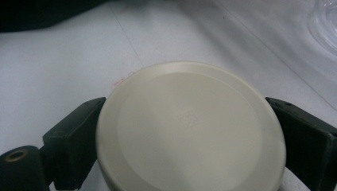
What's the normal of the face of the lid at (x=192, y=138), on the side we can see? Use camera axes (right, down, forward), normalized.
x=0.01, y=-0.55, z=-0.84
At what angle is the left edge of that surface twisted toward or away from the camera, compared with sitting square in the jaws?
0 degrees
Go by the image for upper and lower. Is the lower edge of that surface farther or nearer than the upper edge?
nearer
